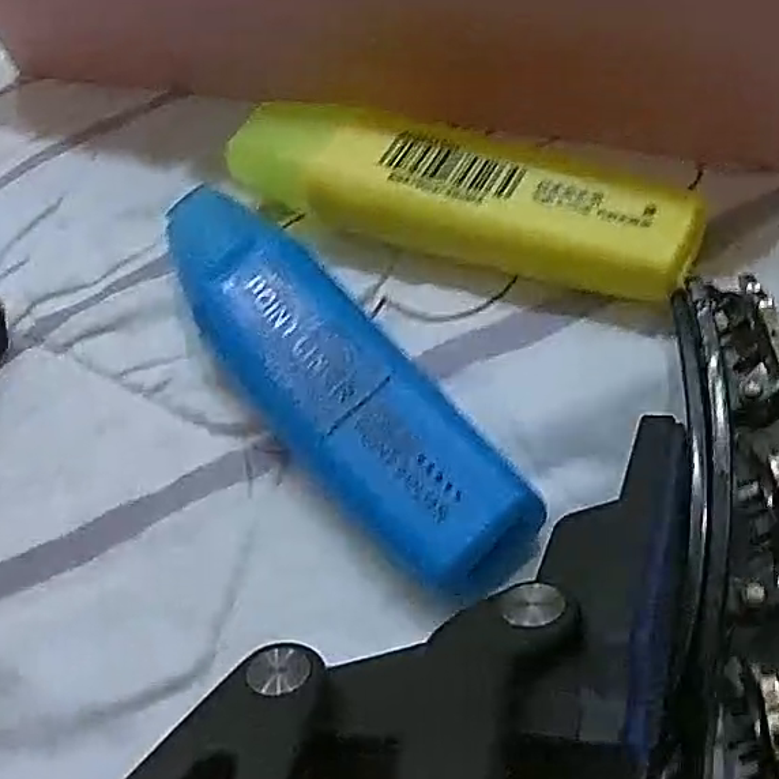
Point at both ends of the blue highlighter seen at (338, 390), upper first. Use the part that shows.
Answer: (182, 198) and (514, 567)
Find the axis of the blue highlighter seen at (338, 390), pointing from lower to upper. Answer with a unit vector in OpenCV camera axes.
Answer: (-0.57, -0.56, 0.60)
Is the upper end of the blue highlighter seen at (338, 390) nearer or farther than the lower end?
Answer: Farther.
